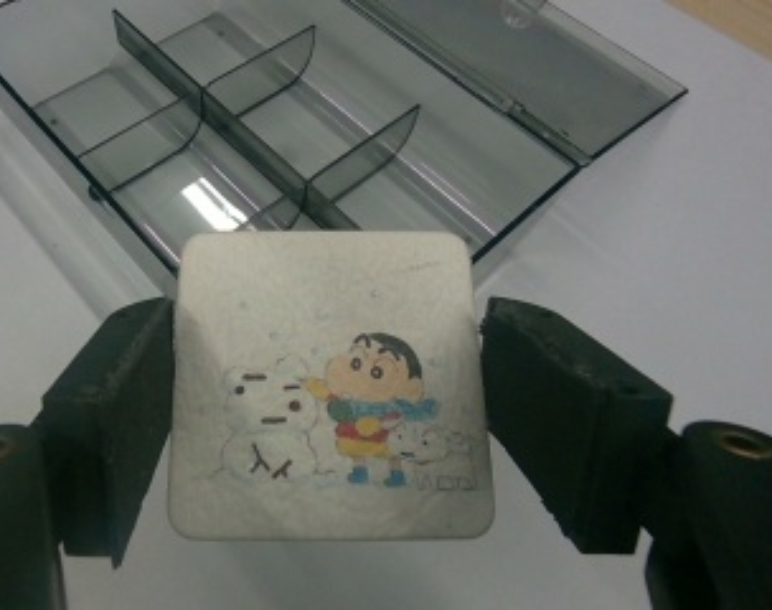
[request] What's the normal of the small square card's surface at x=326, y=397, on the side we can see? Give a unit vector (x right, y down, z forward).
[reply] (0.15, -0.30, -0.94)
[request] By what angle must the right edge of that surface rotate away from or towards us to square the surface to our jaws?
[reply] Turn it away from us by 2 degrees
